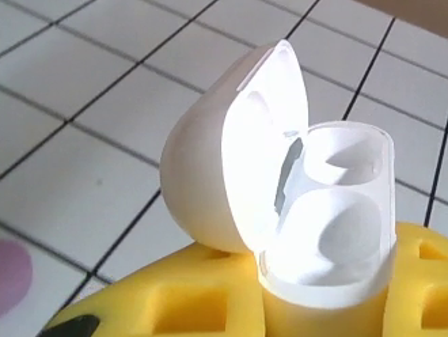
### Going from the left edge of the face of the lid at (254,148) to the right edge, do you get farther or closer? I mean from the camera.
farther

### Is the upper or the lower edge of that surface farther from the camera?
the upper edge

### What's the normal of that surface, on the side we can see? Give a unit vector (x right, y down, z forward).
x=0.91, y=-0.15, z=-0.39

